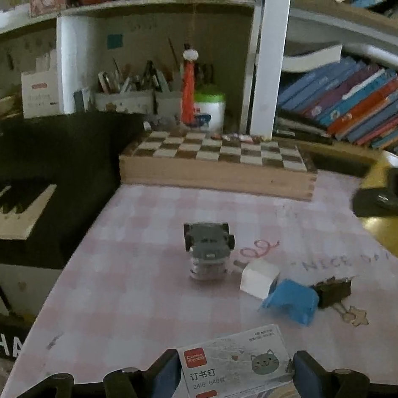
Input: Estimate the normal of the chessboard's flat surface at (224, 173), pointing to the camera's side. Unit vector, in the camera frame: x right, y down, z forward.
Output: [-0.13, 0.37, -0.92]
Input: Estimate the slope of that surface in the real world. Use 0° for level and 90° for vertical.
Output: 84 degrees
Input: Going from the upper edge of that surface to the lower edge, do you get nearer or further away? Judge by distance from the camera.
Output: further away
